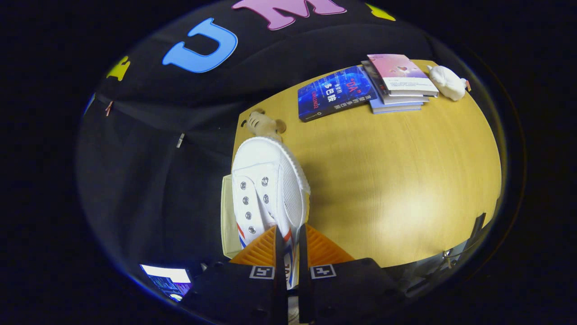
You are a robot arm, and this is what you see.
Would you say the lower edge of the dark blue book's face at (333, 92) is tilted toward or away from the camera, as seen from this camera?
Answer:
Toward
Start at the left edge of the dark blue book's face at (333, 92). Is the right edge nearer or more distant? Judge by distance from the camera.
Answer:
Nearer
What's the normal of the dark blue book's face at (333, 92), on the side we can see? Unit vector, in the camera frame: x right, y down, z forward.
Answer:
[-0.68, -0.25, -0.69]
